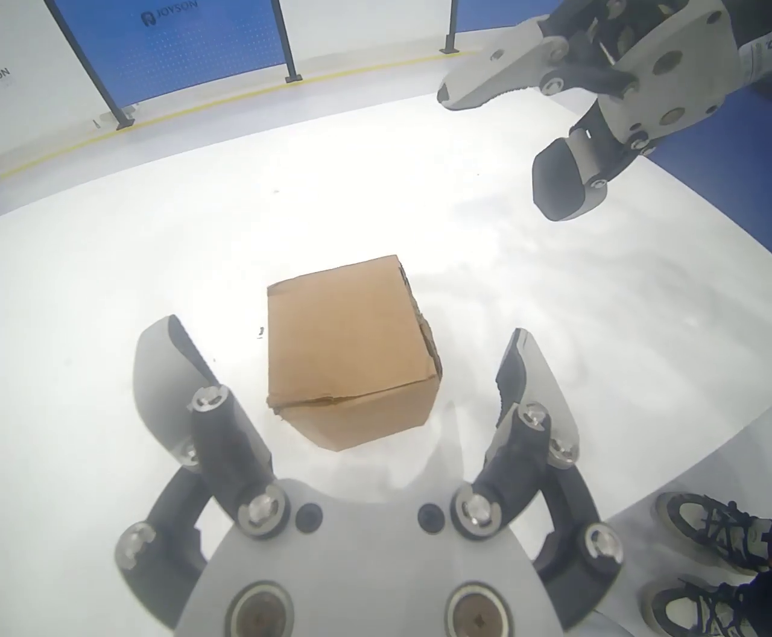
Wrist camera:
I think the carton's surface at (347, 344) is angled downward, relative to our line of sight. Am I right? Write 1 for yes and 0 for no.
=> 0
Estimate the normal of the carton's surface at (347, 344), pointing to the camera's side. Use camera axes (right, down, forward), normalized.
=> (-0.04, -0.55, -0.84)
